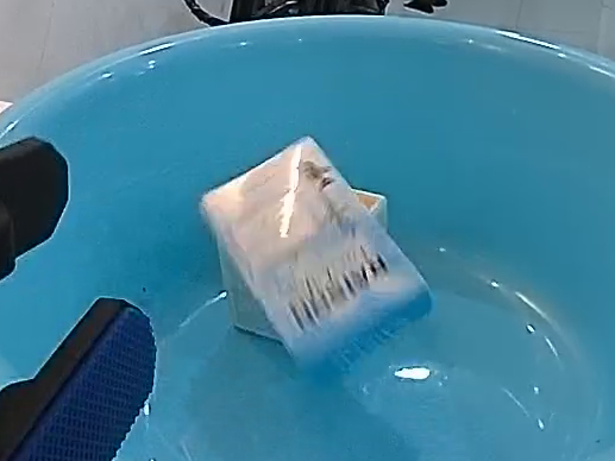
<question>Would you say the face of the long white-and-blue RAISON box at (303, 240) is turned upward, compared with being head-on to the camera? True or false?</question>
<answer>true</answer>
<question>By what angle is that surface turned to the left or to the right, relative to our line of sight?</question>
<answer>to the left by 7°</answer>
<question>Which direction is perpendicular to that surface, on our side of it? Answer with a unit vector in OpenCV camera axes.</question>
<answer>(-0.10, -0.40, -0.91)</answer>
